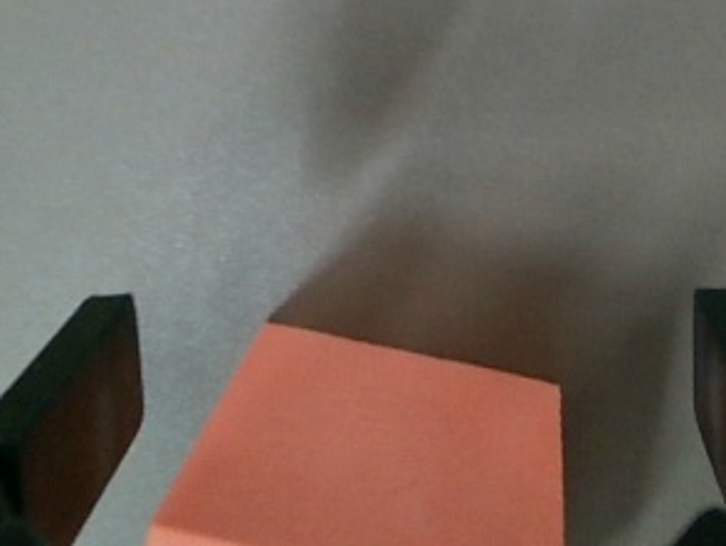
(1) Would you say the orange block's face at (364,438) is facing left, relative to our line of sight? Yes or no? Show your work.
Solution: Normal (right, down, forward): (0.15, -0.91, -0.39)
Result: No
